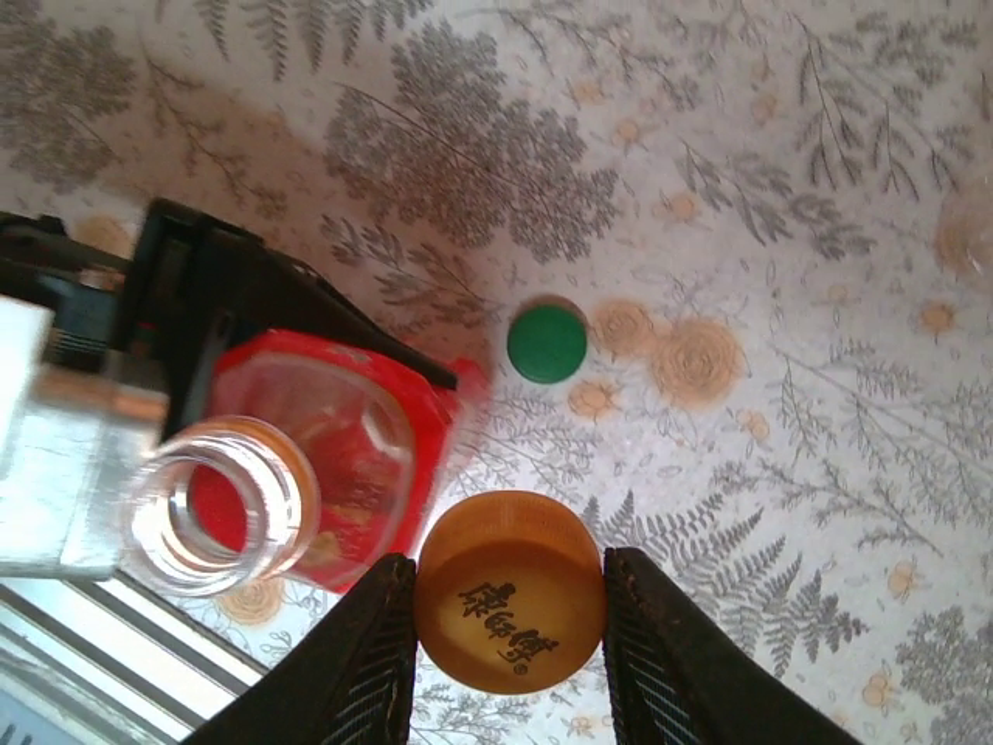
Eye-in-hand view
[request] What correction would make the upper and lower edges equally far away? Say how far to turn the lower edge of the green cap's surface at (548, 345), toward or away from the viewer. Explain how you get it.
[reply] Normal (right, down, forward): x=-0.13, y=0.00, z=-0.99
Result: Turn it 3 degrees away from the viewer
